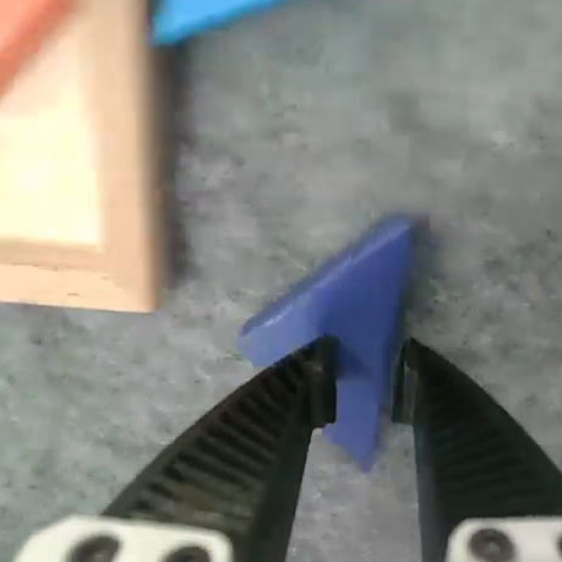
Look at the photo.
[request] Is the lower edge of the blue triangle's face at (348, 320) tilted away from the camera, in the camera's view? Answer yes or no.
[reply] yes
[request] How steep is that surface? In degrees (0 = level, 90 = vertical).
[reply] 4 degrees
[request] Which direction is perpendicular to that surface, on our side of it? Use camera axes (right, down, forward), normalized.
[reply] [-0.23, 0.40, -0.89]
